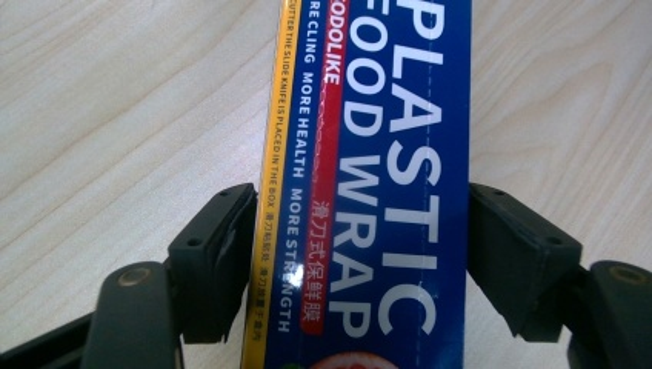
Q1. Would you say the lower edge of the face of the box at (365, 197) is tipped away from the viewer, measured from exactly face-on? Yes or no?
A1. no

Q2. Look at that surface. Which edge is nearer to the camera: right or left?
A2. the left edge

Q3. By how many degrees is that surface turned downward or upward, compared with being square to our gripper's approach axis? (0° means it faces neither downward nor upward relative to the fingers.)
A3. 28 deg upward

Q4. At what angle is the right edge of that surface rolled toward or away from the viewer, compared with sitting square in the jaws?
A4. 6 deg away from the viewer

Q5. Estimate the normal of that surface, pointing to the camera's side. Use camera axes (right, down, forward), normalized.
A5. [0.10, -0.19, -0.98]

